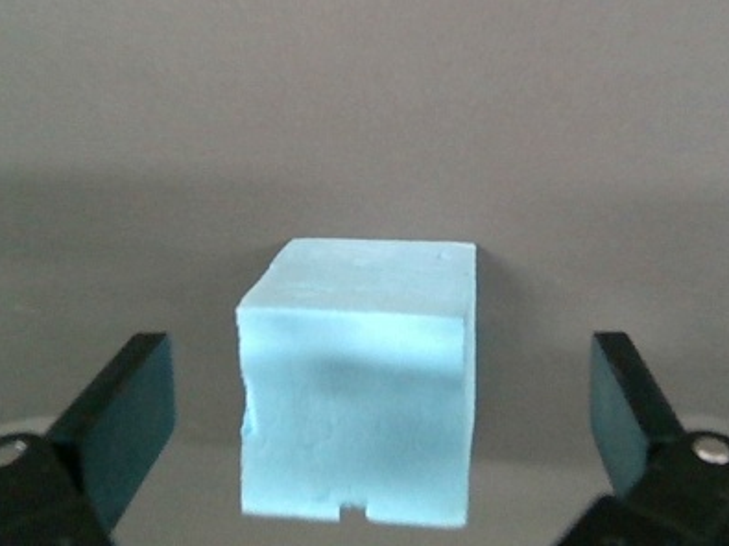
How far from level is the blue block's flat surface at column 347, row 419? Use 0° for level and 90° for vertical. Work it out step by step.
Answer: Normal (right, down, forward): [-0.16, 0.31, -0.94]
Up: [-0.14, 0.34, -0.93]
Result: 2°
